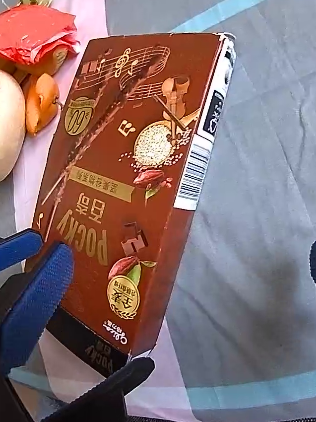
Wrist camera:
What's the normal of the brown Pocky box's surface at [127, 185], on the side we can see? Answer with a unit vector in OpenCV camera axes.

(-0.54, -0.07, -0.84)

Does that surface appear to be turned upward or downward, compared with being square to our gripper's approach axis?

Up

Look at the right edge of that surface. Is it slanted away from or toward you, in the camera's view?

Toward

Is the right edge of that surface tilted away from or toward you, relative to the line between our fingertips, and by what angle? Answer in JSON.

{"direction": "toward", "degrees": 26}

